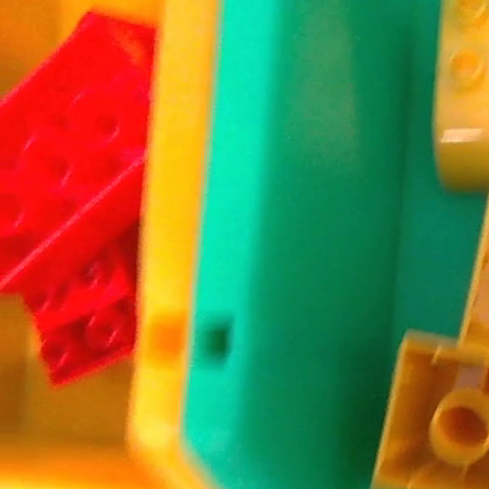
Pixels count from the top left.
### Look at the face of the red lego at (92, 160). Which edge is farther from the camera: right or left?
The left edge

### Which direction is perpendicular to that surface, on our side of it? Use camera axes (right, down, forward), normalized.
[-0.40, -0.03, -0.91]

